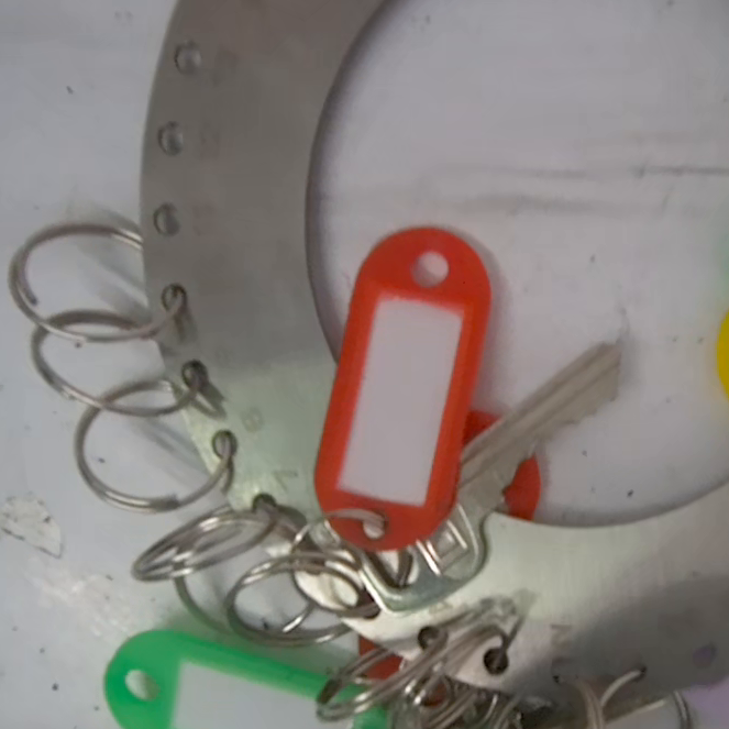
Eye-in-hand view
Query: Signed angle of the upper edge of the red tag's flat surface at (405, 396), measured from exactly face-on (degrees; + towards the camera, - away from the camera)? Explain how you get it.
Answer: Normal (right, down, forward): (-0.14, -0.26, -0.96)
Result: -13
